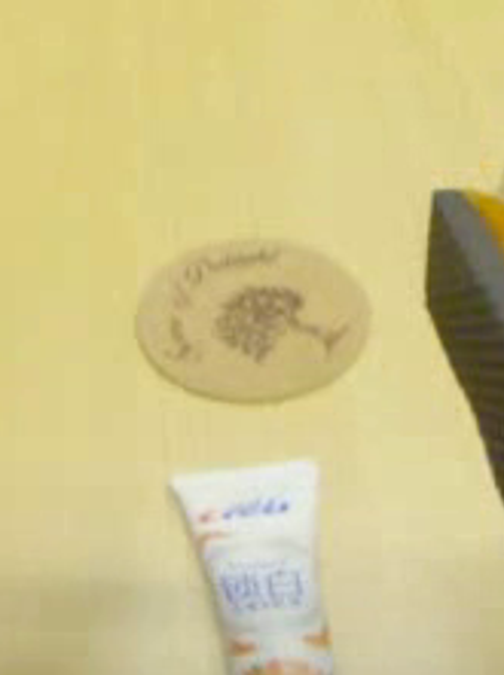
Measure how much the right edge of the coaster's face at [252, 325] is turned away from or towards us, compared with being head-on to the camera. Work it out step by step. Normal (right, down, forward): [0.03, -0.47, -0.88]
Result: 2 degrees away
